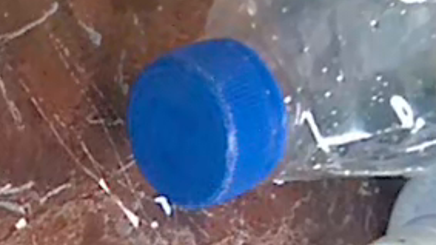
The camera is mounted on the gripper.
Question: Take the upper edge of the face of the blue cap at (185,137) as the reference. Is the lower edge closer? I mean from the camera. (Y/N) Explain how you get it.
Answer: Normal (right, down, forward): (-0.64, 0.23, -0.73)
Result: N

